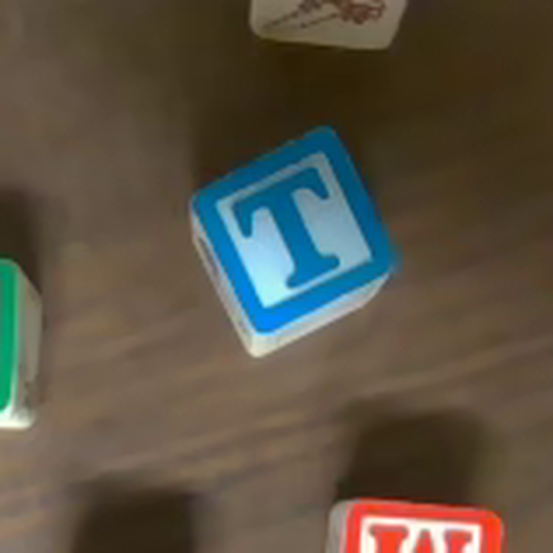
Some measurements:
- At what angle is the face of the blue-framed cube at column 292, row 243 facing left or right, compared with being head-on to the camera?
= Right by 3 degrees.
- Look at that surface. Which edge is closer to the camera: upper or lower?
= The lower edge.
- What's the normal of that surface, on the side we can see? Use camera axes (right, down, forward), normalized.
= (0.04, -0.21, -0.98)
